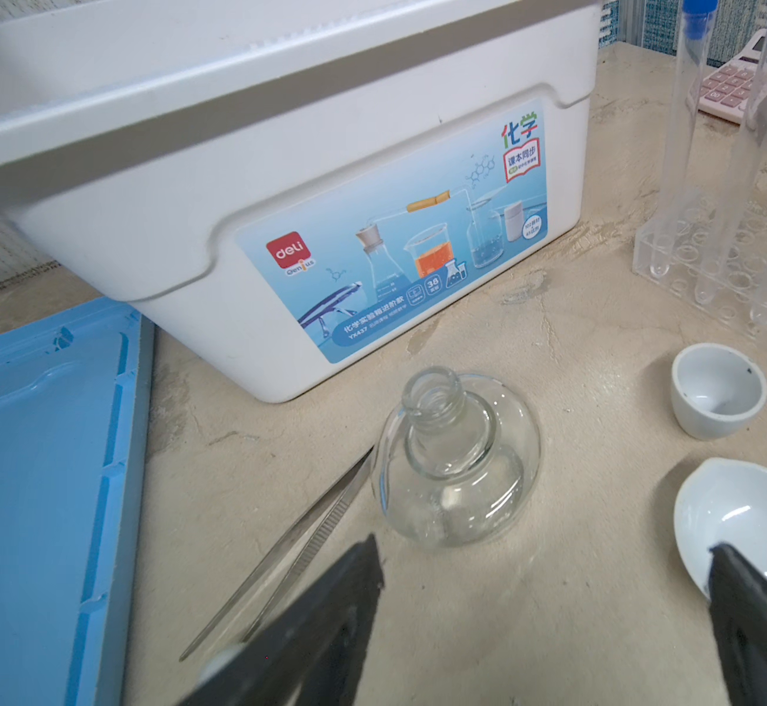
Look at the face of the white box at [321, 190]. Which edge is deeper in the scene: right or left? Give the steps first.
Normal (right, down, forward): [0.41, 0.64, -0.65]
Result: right
